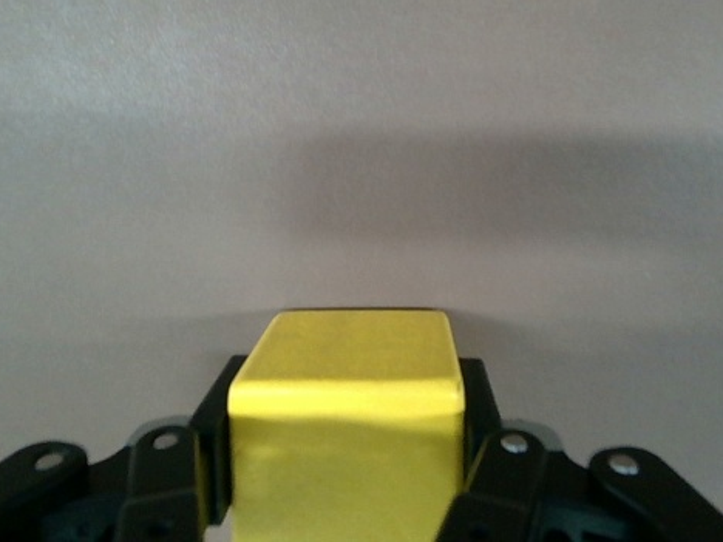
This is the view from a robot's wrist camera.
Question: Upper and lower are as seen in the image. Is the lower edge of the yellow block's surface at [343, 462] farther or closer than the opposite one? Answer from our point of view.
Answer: farther

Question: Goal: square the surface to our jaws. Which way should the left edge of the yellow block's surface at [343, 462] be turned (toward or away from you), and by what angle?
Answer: turn it toward me by 2 degrees

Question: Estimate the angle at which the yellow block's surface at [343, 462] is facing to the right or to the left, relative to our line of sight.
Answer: left by 7 degrees

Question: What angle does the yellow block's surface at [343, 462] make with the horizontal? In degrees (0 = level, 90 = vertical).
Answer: 1 degree

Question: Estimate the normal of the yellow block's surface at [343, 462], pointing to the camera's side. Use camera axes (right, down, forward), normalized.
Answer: x=-0.08, y=0.26, z=-0.96

